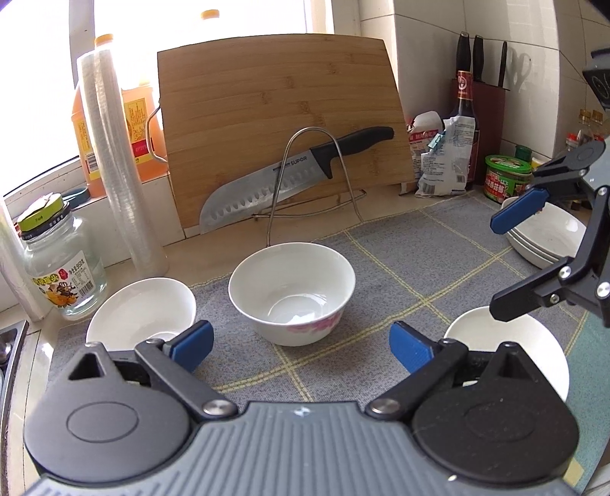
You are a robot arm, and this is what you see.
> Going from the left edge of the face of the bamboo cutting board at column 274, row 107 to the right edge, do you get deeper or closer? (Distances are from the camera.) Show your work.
Normal (right, down, forward): x=0.31, y=0.15, z=-0.94
Result: Deeper
